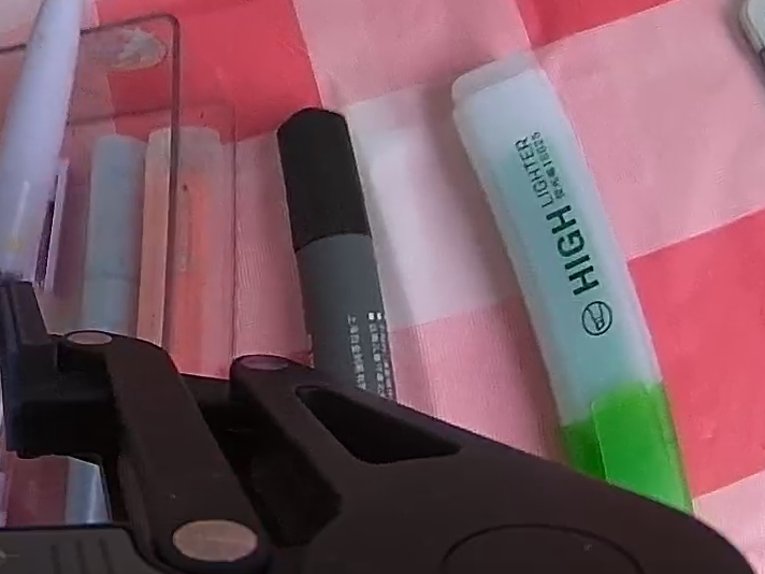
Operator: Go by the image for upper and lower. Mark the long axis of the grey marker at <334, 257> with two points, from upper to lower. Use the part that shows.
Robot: <301, 110> and <360, 405>
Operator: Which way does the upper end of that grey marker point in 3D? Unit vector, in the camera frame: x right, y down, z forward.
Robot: [-0.22, -0.94, 0.24]
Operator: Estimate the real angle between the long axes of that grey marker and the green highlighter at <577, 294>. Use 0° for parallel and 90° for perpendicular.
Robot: 4 deg
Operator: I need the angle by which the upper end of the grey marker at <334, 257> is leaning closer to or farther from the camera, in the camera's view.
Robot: 18 deg farther
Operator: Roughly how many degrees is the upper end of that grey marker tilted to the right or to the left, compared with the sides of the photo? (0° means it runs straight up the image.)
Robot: 11 deg left
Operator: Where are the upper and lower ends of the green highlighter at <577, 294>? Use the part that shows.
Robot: <489, 62> and <632, 534>
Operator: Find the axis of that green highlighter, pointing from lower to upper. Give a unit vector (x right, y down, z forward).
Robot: [-0.28, -0.93, 0.22]
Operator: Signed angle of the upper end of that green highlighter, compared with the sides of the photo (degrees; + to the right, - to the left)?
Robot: -17
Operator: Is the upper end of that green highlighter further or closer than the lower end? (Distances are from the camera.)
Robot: further
